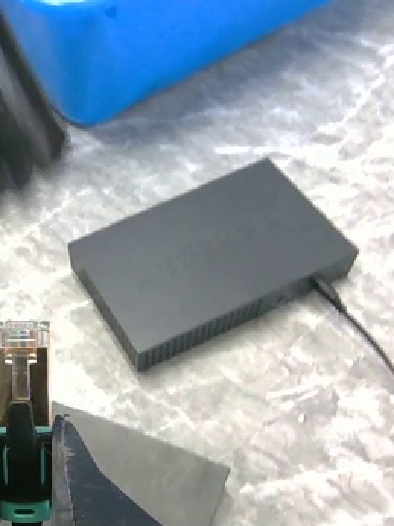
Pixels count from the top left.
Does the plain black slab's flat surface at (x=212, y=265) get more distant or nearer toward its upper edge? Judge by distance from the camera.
more distant
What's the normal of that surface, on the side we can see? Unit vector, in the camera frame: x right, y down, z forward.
[0.08, -0.62, -0.78]
